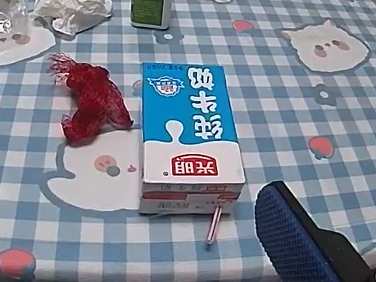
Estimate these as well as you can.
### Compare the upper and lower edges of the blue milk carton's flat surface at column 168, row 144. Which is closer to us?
lower

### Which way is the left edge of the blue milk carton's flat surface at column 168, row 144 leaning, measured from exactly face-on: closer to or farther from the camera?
closer

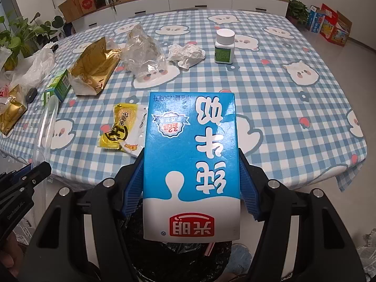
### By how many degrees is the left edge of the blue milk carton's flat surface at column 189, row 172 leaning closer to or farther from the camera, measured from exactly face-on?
0°

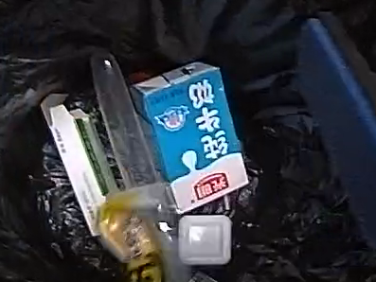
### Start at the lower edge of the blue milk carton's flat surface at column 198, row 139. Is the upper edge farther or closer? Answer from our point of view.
closer

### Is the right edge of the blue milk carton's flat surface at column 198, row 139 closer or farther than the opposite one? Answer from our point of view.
farther

